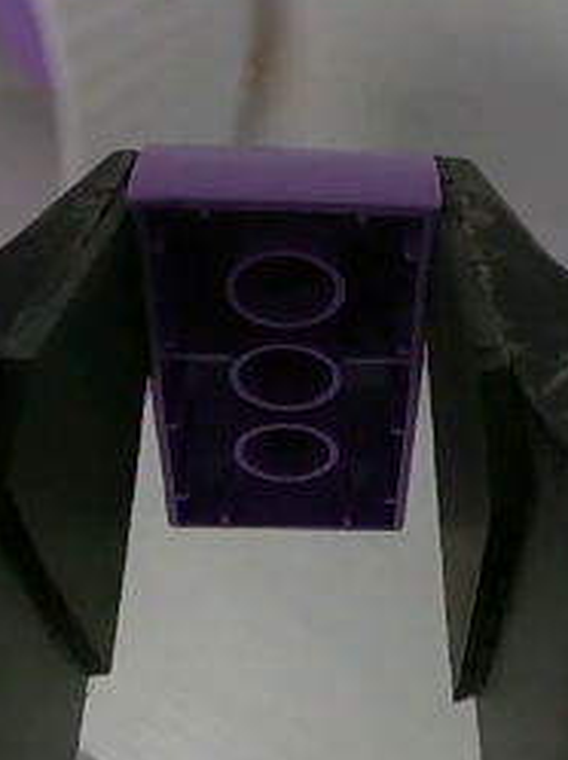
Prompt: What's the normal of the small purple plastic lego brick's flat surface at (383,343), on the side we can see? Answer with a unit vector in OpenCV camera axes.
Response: [-0.04, 0.75, -0.66]

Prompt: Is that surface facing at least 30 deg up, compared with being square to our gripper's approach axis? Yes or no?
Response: no

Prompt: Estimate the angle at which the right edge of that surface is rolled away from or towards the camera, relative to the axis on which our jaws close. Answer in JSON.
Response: {"direction": "none", "degrees": 0}

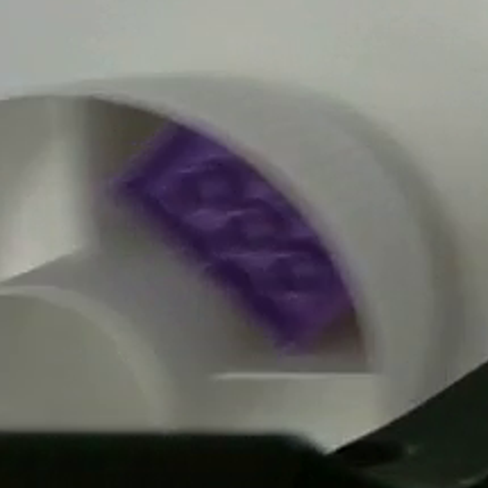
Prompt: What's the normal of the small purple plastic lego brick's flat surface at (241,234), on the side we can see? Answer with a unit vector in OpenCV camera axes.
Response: [-0.43, 0.29, -0.85]

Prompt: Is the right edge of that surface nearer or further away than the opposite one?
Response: nearer

